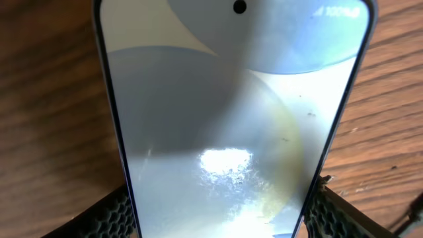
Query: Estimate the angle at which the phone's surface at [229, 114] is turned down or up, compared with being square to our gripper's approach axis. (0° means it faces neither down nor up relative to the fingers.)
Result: down by 2°
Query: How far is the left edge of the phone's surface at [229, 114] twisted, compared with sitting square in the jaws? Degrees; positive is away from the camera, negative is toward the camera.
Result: -3
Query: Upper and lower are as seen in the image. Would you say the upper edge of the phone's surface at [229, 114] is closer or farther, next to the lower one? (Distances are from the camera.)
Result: closer
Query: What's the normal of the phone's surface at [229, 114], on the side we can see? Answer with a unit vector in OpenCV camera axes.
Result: (0.04, 0.46, -0.89)
